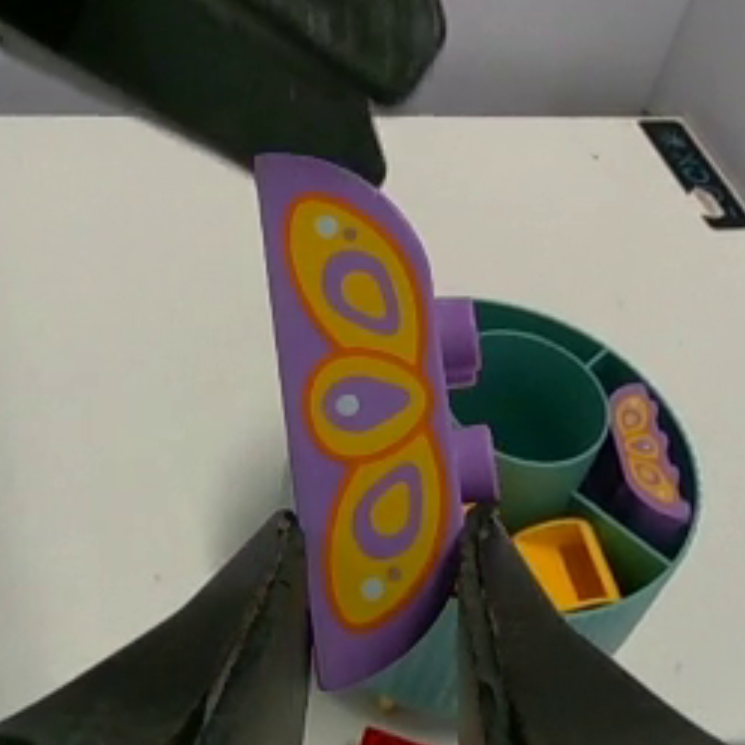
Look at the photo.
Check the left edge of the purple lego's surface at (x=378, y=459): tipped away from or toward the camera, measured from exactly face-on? toward
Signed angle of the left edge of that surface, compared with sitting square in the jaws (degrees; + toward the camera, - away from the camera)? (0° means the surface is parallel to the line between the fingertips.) 15
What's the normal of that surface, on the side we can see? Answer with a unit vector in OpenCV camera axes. x=0.20, y=-0.05, z=-0.98
